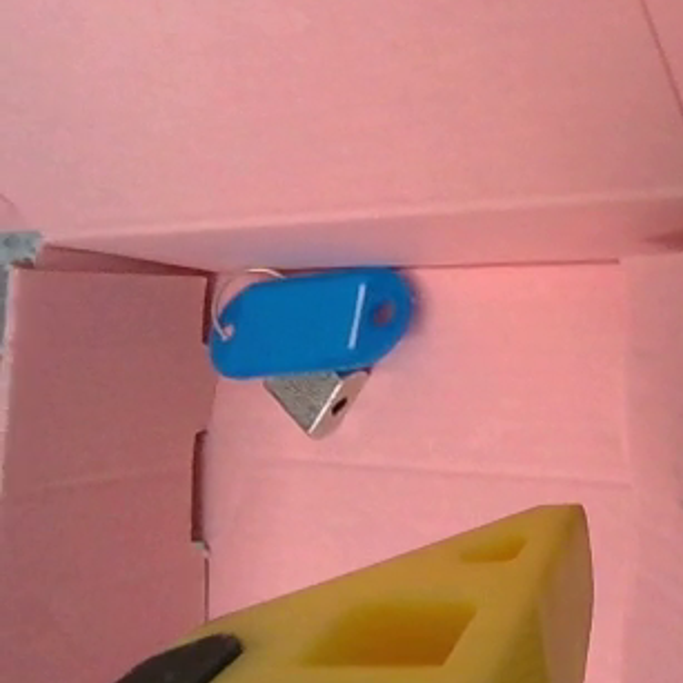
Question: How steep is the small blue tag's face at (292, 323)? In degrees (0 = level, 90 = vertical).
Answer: 9°.

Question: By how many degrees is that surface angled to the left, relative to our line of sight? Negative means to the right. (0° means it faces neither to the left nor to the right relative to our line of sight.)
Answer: 42

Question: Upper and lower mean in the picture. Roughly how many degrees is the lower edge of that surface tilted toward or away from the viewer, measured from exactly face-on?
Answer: 8° toward the viewer.

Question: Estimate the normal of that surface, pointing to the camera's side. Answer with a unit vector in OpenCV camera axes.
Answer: [-0.64, -0.08, -0.77]

